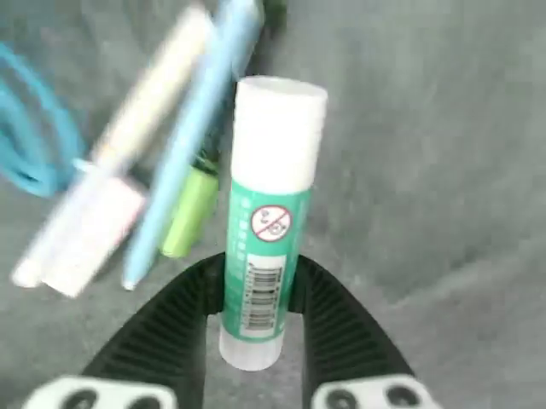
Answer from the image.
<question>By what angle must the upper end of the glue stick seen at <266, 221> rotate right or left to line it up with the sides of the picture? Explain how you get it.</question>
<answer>Ends: upper <284, 78>; lower <246, 370>
Result: turn it left by 7°</answer>
